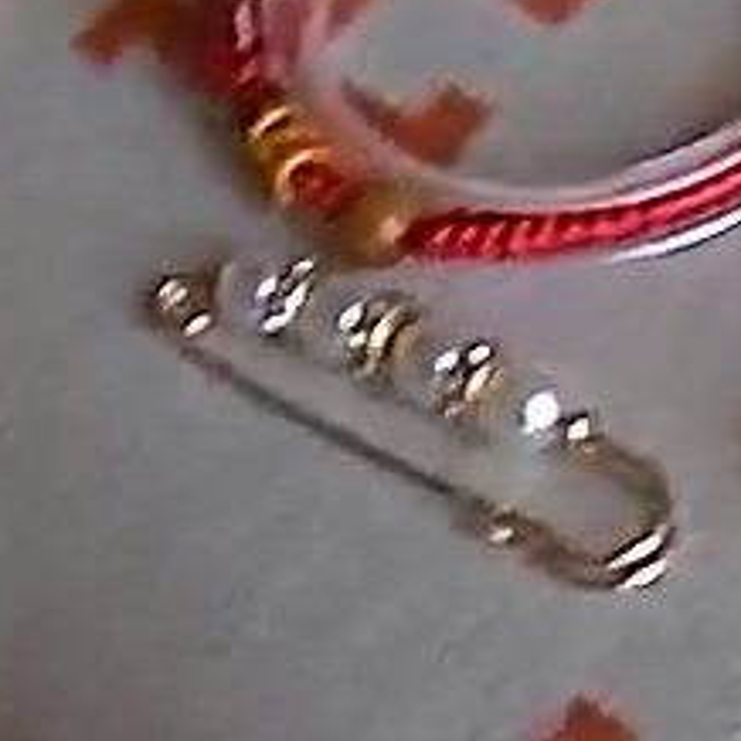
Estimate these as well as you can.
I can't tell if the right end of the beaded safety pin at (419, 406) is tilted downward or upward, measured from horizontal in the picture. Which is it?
downward
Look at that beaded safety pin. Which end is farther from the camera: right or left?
the left end
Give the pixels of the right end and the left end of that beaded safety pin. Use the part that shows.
(672, 554) and (164, 260)
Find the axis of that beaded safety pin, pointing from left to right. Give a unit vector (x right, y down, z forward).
[0.76, 0.44, -0.48]
